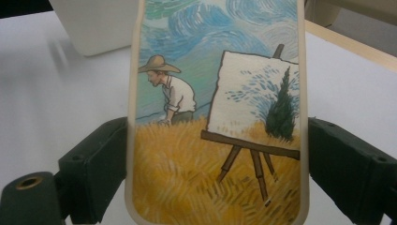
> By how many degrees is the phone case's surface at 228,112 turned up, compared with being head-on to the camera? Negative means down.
6
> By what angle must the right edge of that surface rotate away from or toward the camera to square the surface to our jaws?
0 deg.
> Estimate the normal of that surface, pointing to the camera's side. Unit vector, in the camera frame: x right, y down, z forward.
(0.01, -0.10, -1.00)
